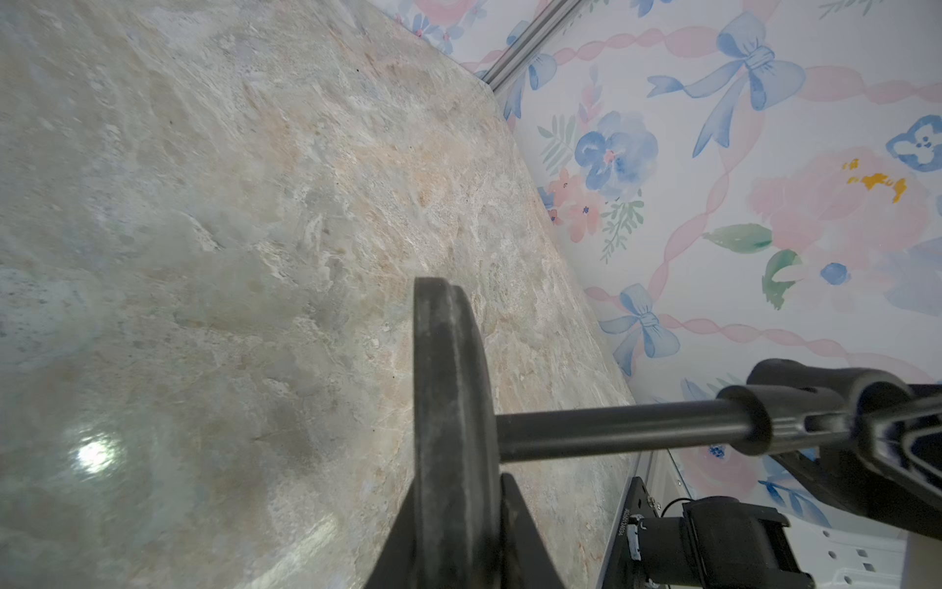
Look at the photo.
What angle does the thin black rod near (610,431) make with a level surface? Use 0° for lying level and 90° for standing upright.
38°
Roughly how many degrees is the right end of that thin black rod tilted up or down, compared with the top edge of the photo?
up by 4°
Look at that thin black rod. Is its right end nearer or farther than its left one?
farther
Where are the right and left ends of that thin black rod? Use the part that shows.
(751,421) and (497,439)
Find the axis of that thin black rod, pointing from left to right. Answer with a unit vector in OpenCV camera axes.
(0.99, -0.01, 0.16)
